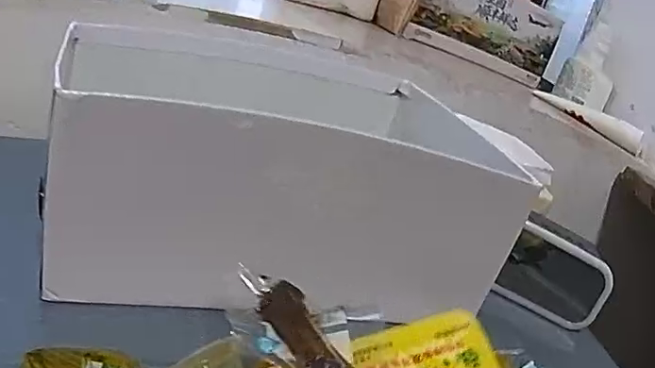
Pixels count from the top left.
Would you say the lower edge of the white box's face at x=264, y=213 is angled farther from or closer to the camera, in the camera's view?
farther from the camera
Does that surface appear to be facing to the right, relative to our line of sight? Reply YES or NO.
YES
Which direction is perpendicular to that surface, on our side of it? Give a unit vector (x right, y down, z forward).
[0.31, 0.46, -0.83]
